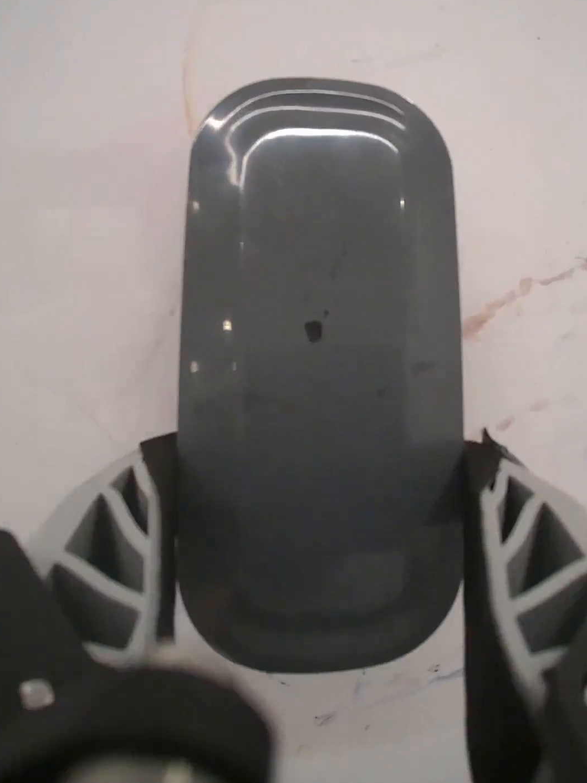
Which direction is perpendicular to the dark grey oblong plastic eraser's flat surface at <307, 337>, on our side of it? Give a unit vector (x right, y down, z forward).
x=0.01, y=0.08, z=-1.00
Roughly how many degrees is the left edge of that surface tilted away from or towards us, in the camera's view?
2 deg towards
